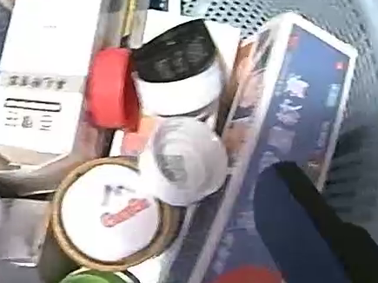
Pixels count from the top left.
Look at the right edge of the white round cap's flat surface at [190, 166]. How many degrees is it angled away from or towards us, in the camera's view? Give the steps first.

Normal (right, down, forward): (0.23, -0.29, -0.93)
Result: away by 14 degrees

